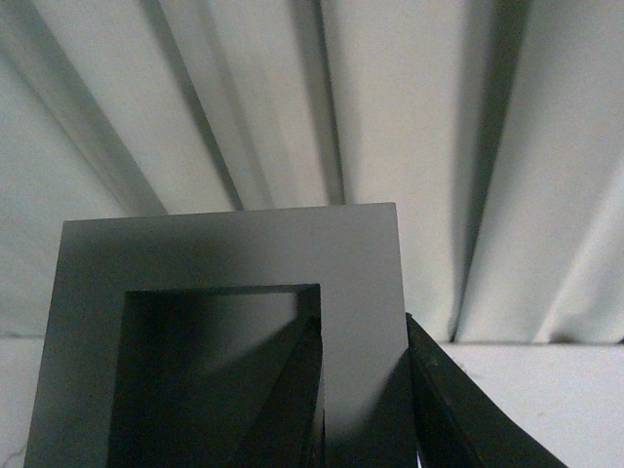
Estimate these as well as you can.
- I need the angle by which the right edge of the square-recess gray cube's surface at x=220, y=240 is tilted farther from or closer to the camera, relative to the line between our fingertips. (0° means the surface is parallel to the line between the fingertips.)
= 5 deg closer
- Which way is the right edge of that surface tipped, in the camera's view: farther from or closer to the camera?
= Closer
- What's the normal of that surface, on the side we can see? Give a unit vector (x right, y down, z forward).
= (-0.07, -0.29, -0.95)
